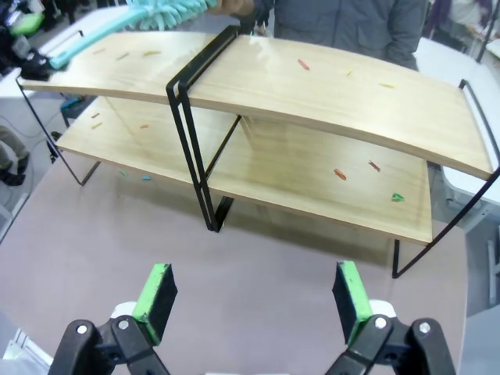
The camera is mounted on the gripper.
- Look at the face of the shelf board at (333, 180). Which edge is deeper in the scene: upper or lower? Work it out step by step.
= Normal (right, down, forward): [-0.03, -0.60, -0.80]
Result: The upper edge
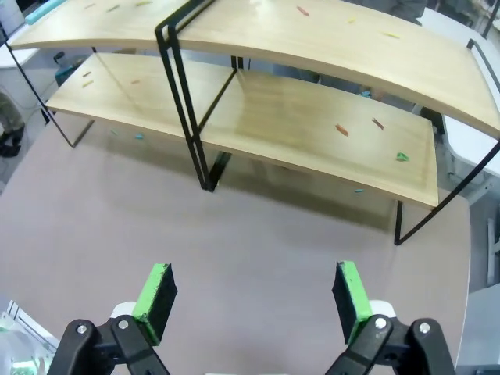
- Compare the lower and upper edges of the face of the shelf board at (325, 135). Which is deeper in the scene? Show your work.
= Normal (right, down, forward): [-0.02, -0.51, -0.86]
Result: The upper edge
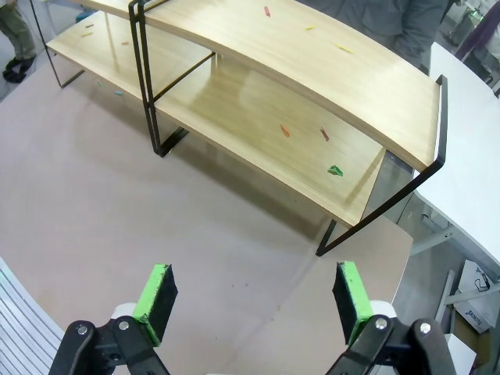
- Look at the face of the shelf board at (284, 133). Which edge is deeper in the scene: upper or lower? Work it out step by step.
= Normal (right, down, forward): [0.16, -0.46, -0.87]
Result: The upper edge
